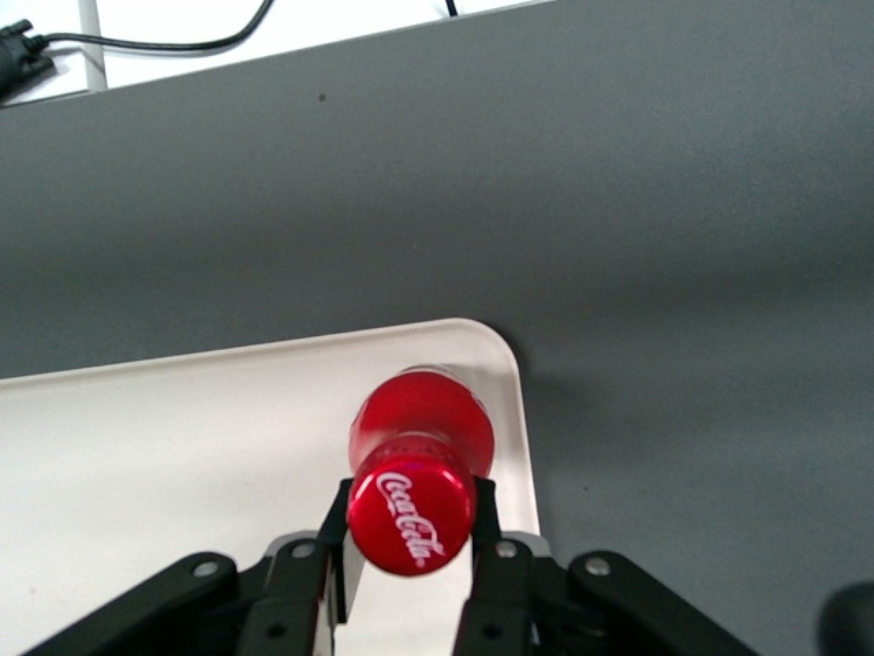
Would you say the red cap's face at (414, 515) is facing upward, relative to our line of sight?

No.

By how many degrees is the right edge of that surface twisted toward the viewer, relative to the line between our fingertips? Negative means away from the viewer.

1

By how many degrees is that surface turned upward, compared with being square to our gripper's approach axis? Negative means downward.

1

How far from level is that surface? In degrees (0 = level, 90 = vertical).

11 deg.

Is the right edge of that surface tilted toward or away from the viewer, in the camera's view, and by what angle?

Toward by 5 deg.

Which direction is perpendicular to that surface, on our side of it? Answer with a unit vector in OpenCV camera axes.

[-0.04, 0.11, -0.99]

